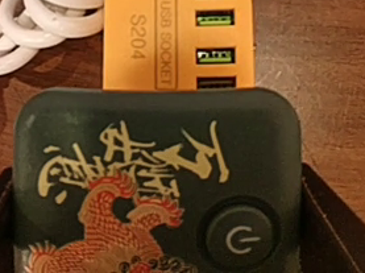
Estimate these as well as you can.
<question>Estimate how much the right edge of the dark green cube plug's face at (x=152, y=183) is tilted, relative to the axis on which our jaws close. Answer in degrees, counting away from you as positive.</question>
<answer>-2</answer>
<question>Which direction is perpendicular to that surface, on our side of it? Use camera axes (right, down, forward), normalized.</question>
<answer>(0.03, 0.04, -1.00)</answer>
